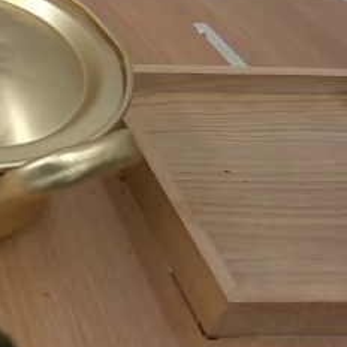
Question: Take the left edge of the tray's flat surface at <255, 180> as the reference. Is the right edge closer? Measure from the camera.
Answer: Nope

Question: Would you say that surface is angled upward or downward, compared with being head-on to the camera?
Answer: Up

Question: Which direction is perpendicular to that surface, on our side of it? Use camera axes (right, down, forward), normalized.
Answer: (0.34, -0.70, -0.63)

